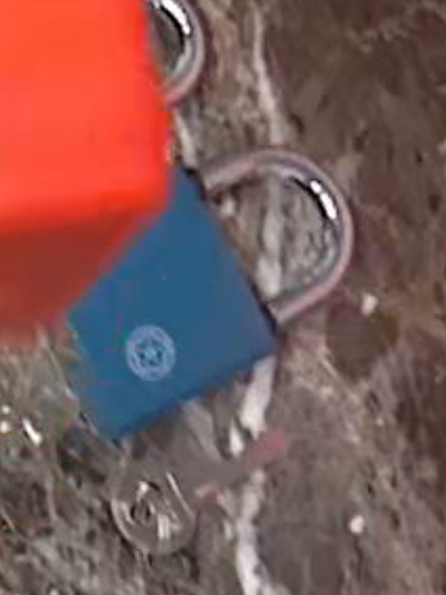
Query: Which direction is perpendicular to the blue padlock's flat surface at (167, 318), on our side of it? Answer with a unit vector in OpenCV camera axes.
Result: x=0.37, y=-0.21, z=-0.90
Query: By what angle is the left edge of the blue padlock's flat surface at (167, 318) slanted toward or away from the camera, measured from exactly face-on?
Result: Toward by 20 degrees
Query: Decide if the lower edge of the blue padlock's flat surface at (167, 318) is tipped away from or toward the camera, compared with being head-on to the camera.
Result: Toward
